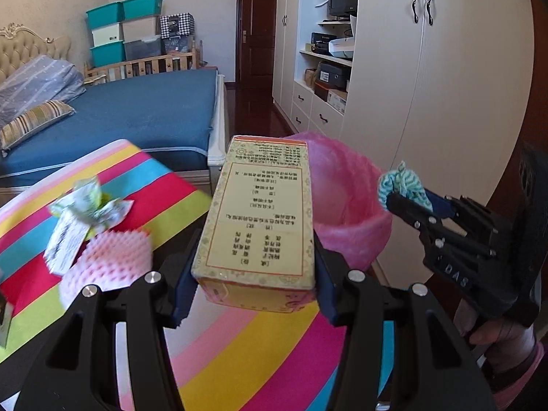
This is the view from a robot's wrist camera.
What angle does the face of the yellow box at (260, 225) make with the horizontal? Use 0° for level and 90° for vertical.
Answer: 12 deg
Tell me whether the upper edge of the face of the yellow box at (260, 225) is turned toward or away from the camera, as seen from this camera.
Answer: away
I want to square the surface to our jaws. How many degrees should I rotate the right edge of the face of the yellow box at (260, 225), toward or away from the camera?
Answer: 0 deg
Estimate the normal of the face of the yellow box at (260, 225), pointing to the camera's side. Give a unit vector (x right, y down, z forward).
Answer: (0.07, -0.59, -0.80)
